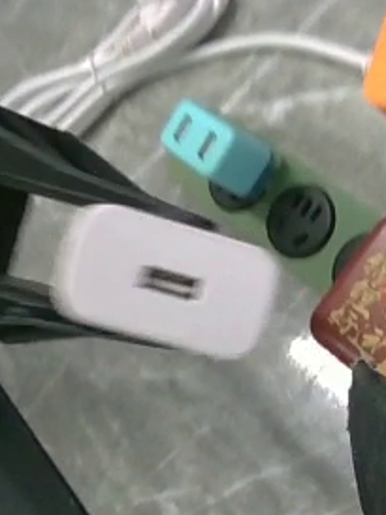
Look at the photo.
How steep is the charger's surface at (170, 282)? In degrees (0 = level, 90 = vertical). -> 45°
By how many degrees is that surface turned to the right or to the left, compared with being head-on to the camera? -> right by 6°
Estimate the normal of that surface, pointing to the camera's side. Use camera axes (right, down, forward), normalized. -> (0.14, -0.01, -0.99)
